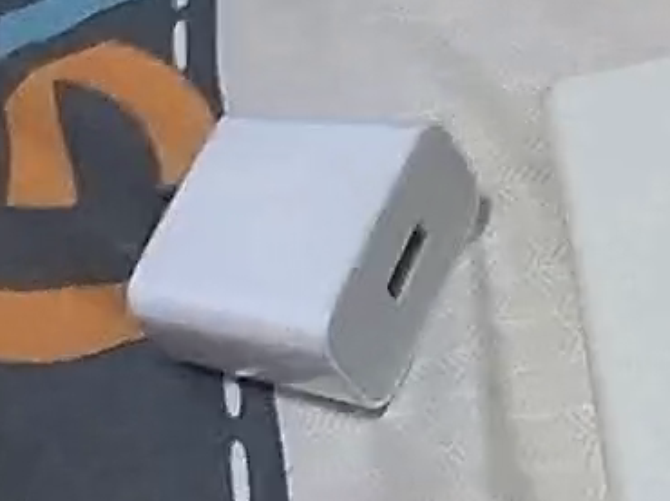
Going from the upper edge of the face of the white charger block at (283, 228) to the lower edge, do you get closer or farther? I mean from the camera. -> Closer.
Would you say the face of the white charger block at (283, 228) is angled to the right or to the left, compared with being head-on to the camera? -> Left.
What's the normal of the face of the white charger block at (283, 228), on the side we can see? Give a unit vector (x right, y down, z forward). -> [-0.40, -0.56, -0.73]
